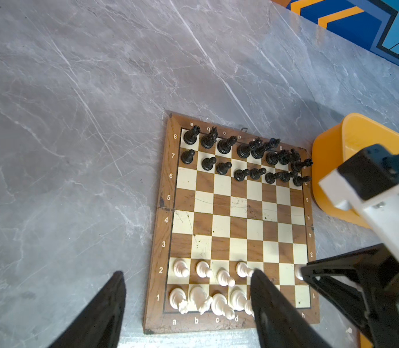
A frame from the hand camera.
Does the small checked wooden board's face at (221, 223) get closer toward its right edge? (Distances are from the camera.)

No

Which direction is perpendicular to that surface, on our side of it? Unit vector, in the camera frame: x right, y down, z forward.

[0.36, -0.23, -0.90]

